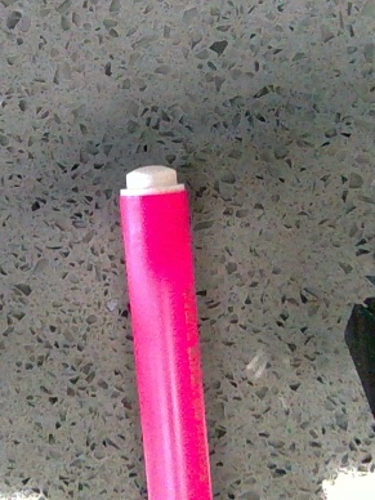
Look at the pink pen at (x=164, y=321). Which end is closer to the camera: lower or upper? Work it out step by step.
Ends: lower (x=179, y=499); upper (x=151, y=166)
Axis, upper to lower (right, down, forward): (0.07, 0.98, 0.18)
Result: Upper.
